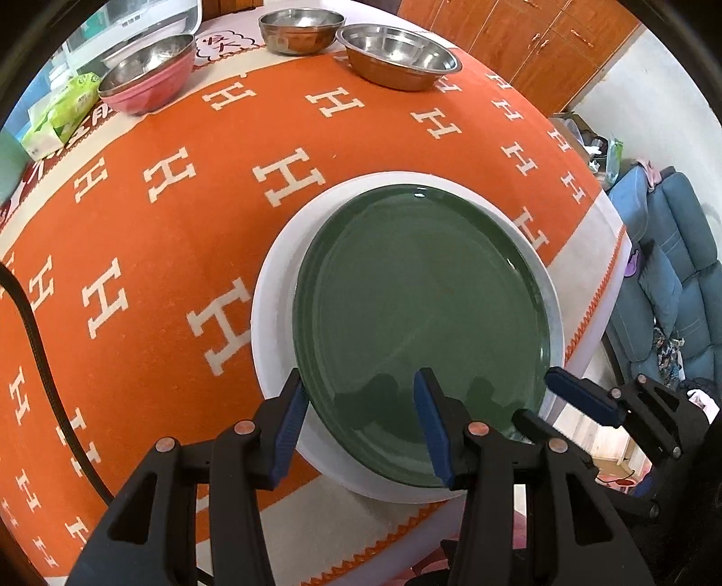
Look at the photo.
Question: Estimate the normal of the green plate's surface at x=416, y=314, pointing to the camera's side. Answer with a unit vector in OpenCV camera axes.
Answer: [0.31, -0.25, -0.92]

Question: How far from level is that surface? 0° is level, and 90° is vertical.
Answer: 7°

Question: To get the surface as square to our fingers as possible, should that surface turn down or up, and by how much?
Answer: turn it 28° down

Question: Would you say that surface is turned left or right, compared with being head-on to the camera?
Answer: right

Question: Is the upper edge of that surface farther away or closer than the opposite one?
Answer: farther away

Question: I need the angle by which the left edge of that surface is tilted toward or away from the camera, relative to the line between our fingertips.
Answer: 17° toward

